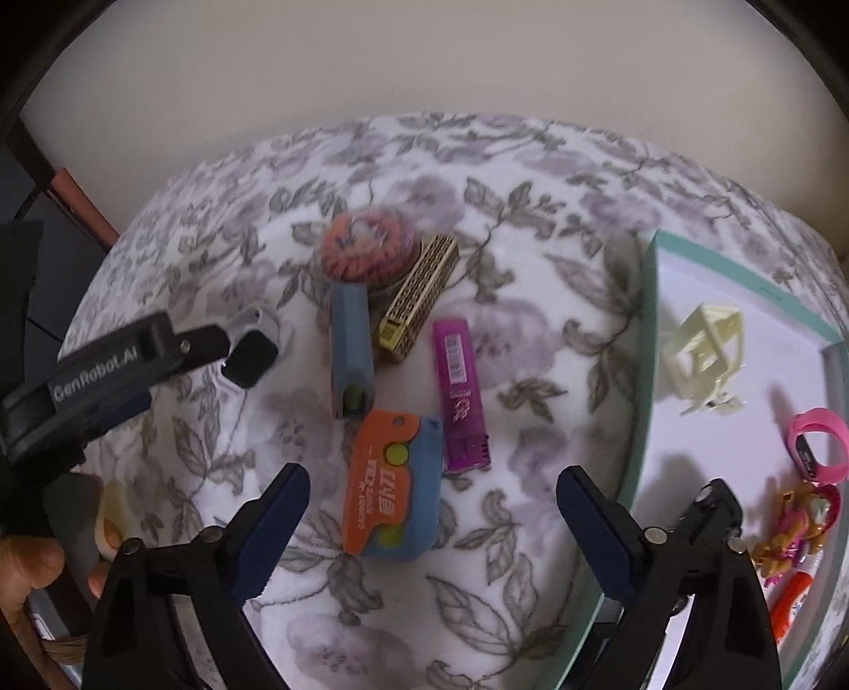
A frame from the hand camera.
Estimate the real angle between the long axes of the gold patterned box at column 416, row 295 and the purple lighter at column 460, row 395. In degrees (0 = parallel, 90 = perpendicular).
31 deg.
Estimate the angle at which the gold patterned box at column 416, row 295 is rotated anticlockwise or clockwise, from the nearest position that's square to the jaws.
29 deg clockwise.
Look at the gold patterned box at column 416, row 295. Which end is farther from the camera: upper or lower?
Upper.
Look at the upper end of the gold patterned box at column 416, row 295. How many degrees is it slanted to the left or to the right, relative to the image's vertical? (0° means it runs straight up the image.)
29 deg right.
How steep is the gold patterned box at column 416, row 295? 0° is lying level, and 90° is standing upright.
1 deg.
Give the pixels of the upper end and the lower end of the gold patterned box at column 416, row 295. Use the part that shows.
column 451, row 236 and column 383, row 355
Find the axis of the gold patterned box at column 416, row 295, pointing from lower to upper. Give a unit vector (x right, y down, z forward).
(0.43, -0.85, 0.31)
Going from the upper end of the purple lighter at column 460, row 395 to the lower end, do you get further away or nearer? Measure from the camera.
Nearer.
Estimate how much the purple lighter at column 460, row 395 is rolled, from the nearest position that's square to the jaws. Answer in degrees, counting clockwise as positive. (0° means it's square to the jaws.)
-6
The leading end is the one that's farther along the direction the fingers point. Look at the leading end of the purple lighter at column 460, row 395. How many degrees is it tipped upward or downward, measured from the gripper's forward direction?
53 deg up.
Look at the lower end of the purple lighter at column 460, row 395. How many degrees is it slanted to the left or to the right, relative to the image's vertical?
7 deg right.
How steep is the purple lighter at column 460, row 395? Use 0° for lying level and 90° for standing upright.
1 deg.
